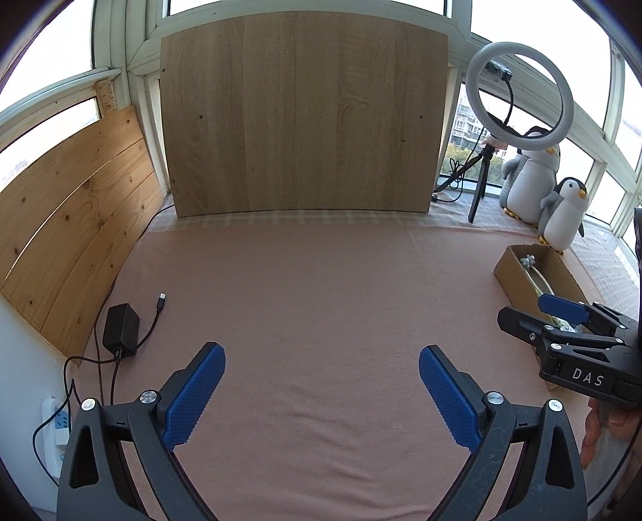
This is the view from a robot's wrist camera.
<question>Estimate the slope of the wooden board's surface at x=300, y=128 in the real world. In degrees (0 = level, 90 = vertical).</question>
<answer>79 degrees</answer>
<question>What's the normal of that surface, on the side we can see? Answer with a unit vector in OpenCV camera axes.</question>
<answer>x=0.05, y=0.56, z=-0.83</answer>
